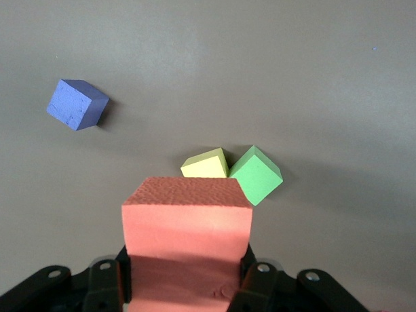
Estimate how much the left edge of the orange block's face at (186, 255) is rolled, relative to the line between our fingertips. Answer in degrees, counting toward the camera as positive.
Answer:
0
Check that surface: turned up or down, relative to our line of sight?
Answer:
Down.
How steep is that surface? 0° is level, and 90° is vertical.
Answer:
10 degrees.
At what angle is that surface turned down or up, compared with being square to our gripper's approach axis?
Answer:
2 degrees down.
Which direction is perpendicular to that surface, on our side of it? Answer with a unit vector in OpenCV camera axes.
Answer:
[0.00, 0.14, -0.99]
